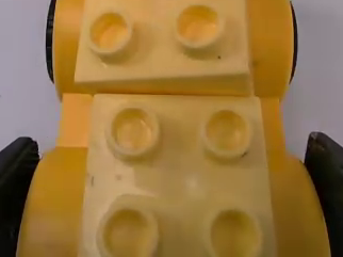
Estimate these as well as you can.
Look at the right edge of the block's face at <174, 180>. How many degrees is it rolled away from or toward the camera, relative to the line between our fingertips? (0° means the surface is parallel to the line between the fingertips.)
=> 1 degree toward
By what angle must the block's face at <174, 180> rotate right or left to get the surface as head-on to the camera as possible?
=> turn it 1 degree right
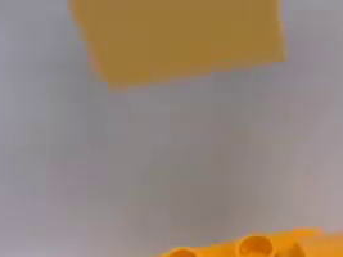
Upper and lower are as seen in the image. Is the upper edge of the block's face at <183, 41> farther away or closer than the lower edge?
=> closer
